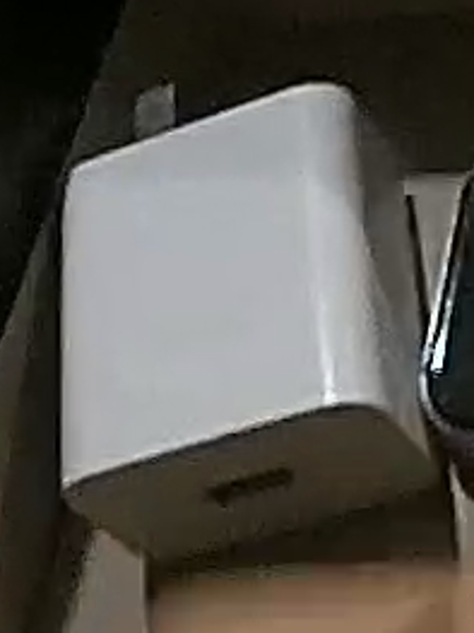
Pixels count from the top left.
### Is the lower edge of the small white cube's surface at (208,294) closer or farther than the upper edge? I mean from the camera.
closer

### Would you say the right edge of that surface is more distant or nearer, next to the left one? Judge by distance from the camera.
nearer

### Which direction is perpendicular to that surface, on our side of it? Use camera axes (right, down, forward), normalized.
(-0.43, -0.47, -0.77)

